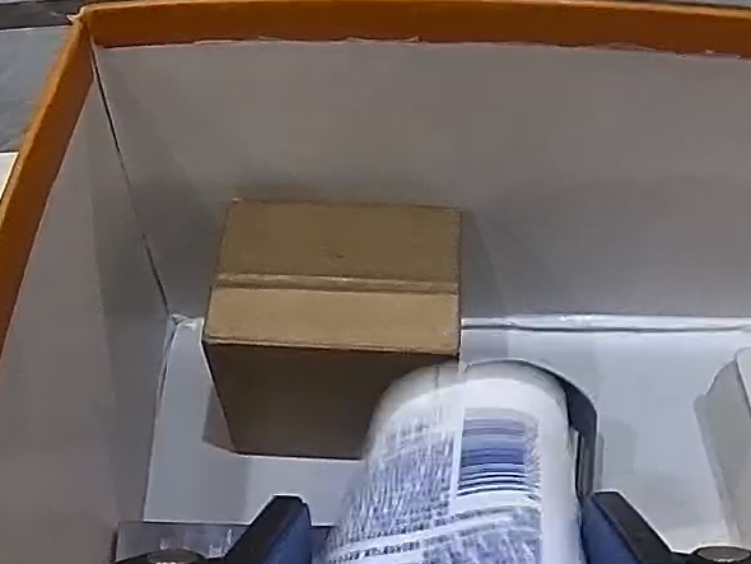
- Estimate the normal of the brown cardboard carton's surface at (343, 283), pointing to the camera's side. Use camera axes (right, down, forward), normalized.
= x=-0.01, y=-0.55, z=-0.83
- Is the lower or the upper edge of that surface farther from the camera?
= Upper.
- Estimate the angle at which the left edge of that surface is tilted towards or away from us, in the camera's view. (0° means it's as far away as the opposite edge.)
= Away by 3°.
